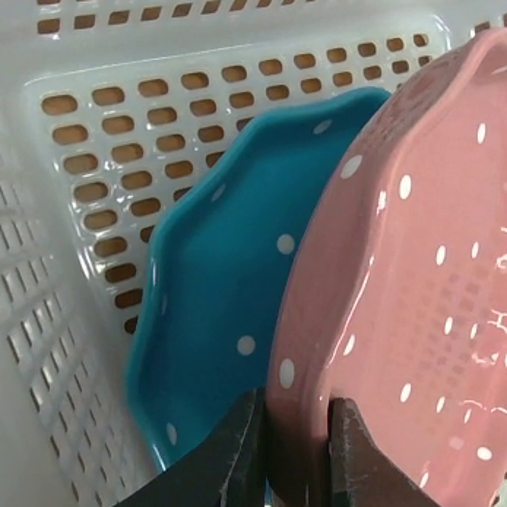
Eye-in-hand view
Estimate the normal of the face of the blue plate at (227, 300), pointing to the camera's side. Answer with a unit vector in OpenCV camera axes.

(0.45, 0.04, -0.89)

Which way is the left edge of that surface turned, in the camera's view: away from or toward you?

toward me

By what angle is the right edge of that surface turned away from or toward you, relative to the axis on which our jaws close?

34° away from me

